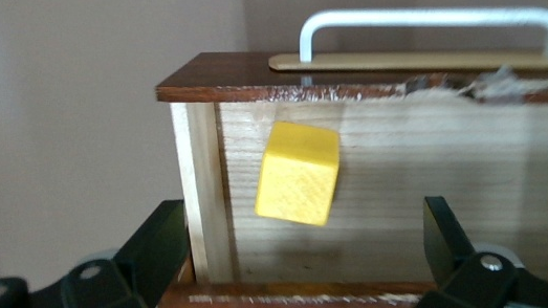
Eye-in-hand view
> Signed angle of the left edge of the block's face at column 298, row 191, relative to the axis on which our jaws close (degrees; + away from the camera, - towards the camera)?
0
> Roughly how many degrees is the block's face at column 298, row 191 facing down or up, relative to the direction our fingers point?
8 degrees down
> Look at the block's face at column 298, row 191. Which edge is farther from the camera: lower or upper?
the lower edge
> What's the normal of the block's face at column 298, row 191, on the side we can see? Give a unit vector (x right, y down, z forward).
[-0.11, 0.46, -0.88]
